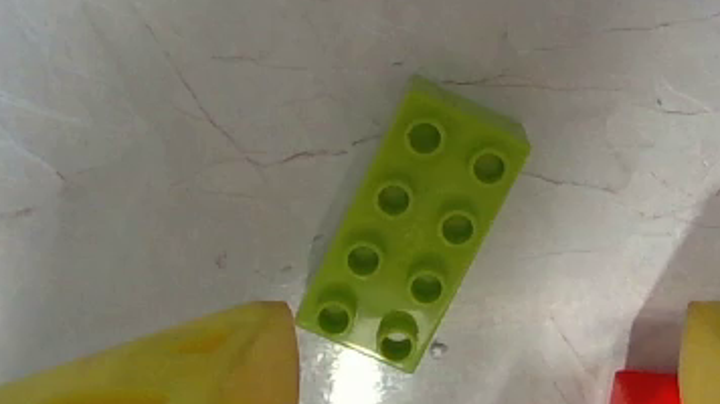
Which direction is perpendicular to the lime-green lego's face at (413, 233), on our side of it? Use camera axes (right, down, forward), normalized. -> (-0.09, 0.34, -0.94)
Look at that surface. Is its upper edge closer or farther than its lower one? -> closer
